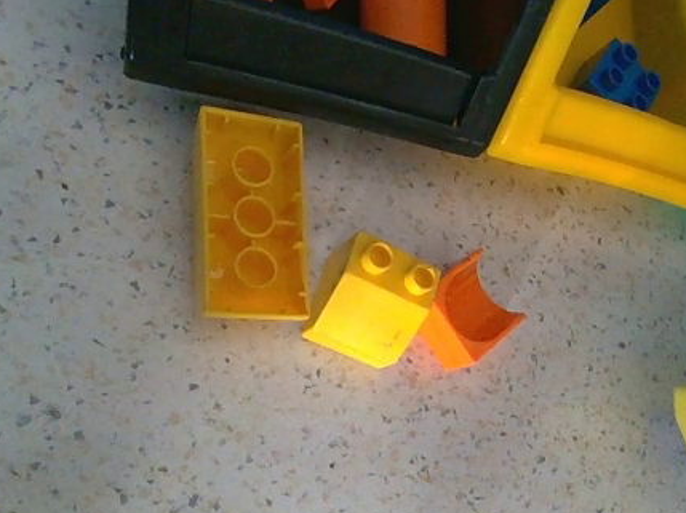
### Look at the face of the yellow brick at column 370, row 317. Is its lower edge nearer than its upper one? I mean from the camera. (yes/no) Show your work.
Normal (right, down, forward): [0.02, 0.45, -0.89]
Result: No

